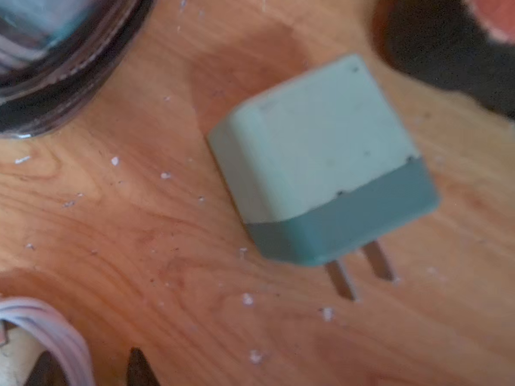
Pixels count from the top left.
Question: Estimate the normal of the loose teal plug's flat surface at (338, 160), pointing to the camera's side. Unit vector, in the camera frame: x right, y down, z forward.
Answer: x=0.41, y=-0.19, z=-0.89

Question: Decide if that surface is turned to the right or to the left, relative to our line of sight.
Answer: to the right

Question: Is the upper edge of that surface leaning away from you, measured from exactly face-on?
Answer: yes

